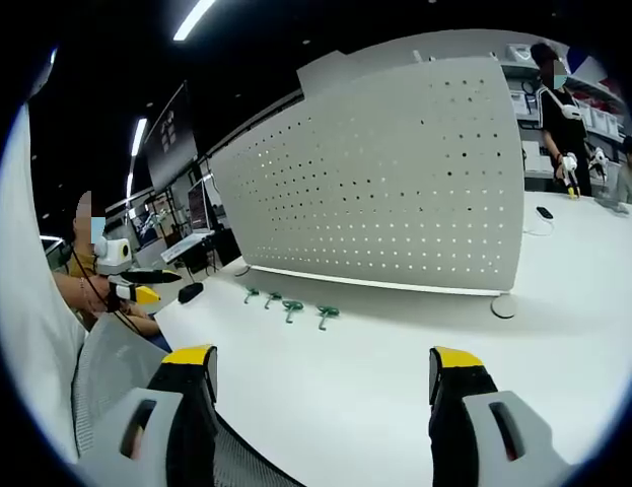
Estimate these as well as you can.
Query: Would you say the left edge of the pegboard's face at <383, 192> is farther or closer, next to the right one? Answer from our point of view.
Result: Farther.
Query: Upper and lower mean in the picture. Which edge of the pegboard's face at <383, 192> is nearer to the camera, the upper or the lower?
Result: The upper edge.
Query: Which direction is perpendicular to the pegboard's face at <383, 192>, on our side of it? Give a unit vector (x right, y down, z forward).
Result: (-0.57, 0.43, -0.70)
